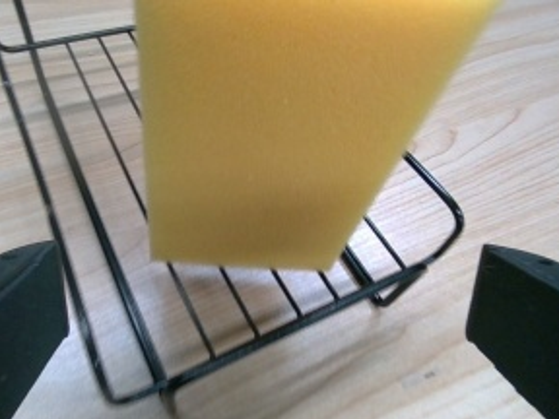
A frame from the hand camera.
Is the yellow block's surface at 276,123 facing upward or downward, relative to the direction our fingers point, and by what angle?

37 degrees downward

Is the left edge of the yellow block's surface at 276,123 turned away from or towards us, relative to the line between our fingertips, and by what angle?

2 degrees away from us

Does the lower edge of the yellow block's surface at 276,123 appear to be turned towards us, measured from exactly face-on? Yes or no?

no

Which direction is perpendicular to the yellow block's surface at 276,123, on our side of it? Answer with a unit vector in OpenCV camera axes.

[0.05, 0.78, -0.63]

